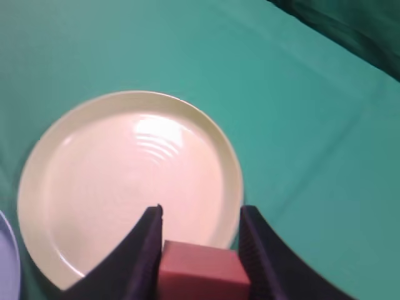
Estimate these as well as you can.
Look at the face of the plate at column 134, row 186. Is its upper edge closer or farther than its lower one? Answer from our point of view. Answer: Farther
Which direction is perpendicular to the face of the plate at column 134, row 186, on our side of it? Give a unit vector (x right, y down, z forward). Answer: (0.02, -0.50, -0.87)
